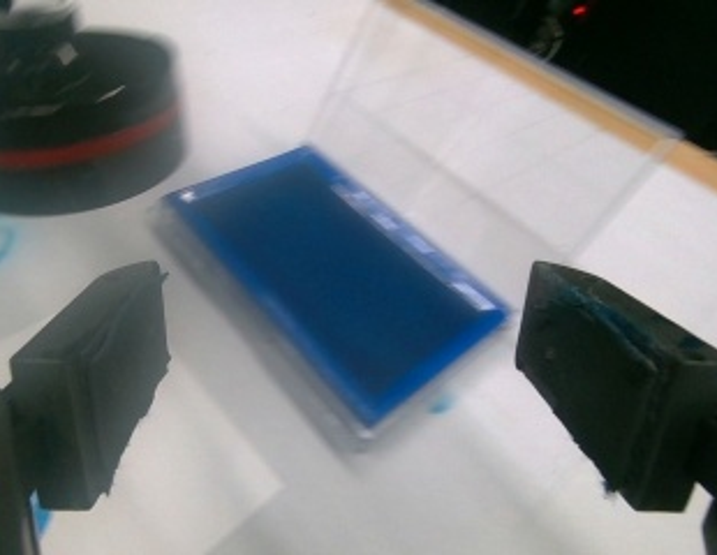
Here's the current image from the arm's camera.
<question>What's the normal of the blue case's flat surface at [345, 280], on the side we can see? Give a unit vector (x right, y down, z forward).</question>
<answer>(0.21, -0.66, -0.72)</answer>
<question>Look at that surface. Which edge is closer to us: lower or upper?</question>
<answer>the lower edge</answer>
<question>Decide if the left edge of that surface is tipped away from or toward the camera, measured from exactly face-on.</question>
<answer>toward the camera</answer>
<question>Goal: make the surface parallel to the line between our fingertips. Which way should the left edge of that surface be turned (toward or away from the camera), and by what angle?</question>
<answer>turn it 7 degrees away from the camera</answer>
